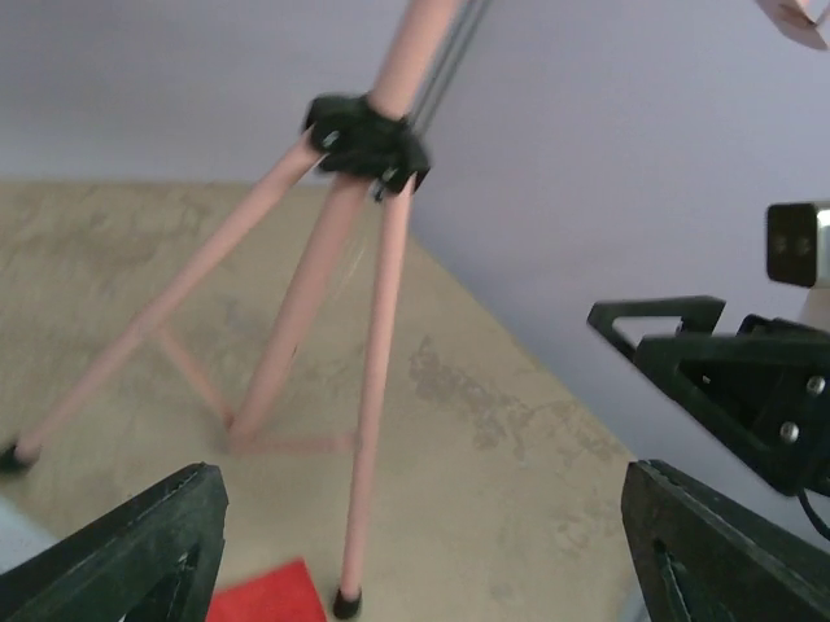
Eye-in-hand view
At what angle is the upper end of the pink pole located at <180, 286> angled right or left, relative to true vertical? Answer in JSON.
{"direction": "right", "degrees": 23}
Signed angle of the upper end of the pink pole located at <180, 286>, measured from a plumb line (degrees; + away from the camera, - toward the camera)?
2
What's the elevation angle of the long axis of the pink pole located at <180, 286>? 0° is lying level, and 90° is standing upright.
67°
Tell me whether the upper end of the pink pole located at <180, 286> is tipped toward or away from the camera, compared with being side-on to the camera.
toward
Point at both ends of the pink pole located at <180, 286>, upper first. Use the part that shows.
<315, 144> and <17, 459>
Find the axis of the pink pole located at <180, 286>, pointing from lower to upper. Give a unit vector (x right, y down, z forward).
[0.73, -0.61, -0.30]
